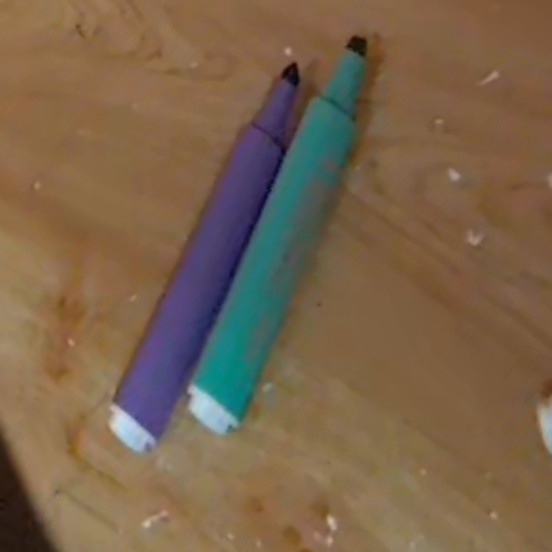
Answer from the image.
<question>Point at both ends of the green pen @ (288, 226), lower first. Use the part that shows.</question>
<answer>(208, 427) and (363, 38)</answer>
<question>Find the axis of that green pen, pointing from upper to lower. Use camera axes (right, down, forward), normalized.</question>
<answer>x=-0.46, y=0.87, z=-0.20</answer>
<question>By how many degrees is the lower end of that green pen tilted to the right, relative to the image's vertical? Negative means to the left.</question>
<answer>-22</answer>
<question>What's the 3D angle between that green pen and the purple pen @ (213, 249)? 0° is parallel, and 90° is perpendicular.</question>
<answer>2°</answer>
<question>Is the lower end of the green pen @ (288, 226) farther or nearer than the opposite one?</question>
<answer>Nearer</answer>
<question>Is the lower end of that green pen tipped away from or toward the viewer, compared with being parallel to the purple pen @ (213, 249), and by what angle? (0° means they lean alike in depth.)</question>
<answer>2° toward</answer>
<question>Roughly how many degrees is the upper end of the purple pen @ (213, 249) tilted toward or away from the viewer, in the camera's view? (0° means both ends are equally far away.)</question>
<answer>9° away</answer>
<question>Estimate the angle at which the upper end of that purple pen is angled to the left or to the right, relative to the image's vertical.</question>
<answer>24° right</answer>
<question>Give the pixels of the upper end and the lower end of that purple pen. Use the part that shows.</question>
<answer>(294, 68) and (127, 444)</answer>
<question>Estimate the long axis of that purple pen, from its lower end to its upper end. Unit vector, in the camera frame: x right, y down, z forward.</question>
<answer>x=0.48, y=-0.86, z=0.17</answer>
